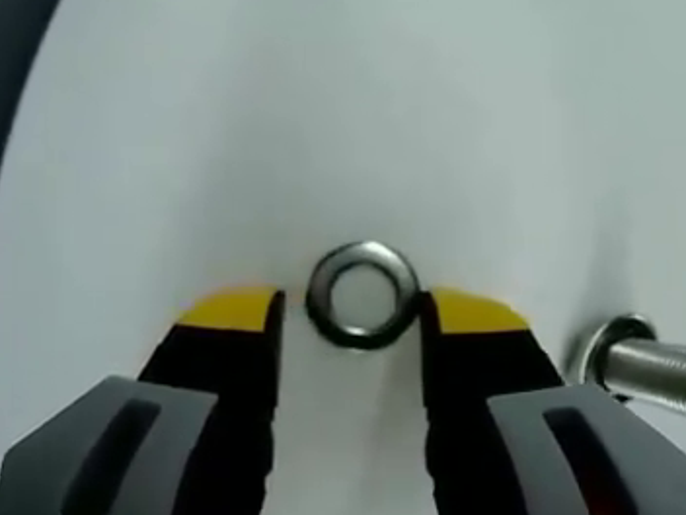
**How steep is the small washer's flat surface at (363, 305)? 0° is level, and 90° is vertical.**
1°

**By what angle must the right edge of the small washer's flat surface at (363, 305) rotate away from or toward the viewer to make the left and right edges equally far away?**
turn it toward the viewer by 3°

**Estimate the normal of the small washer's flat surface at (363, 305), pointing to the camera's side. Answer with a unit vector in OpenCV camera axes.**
x=0.00, y=-0.02, z=-1.00

